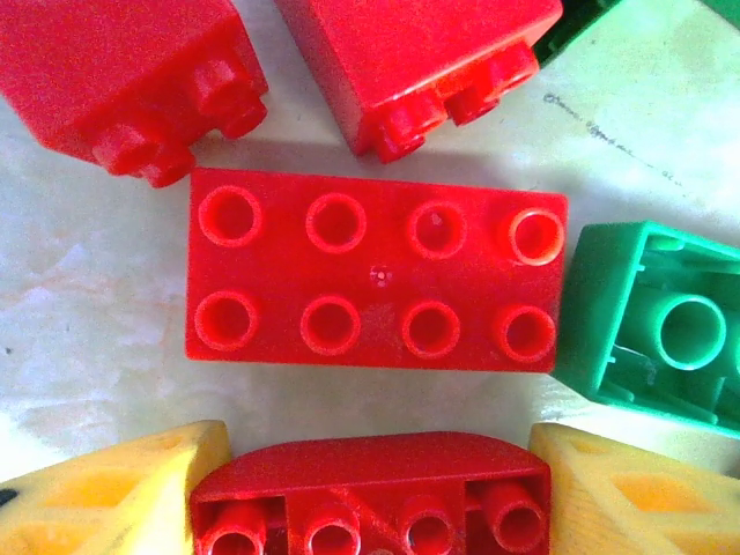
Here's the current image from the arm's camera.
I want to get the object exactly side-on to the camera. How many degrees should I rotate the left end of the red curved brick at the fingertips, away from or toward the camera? turn it 3° away from the camera
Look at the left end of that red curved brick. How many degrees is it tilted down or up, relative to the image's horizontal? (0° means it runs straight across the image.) 2° down
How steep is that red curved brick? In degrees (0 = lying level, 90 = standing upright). 2°
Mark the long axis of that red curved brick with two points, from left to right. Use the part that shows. (190,502) and (553,490)
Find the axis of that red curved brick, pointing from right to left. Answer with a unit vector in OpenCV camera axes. x=-1.00, y=0.01, z=-0.05
